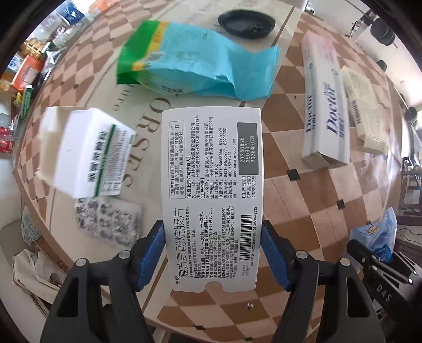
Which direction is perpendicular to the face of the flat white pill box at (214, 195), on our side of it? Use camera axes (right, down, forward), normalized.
[0.07, -0.06, -1.00]

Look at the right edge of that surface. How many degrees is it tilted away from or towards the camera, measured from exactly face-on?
5° away.

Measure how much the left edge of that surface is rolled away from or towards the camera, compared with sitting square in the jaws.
4° towards.

